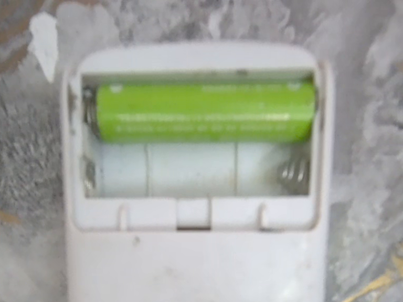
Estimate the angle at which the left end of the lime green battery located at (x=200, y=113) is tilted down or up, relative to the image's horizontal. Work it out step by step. Ends: left (x=86, y=114); right (x=315, y=111)
Result: Down by 1 degree
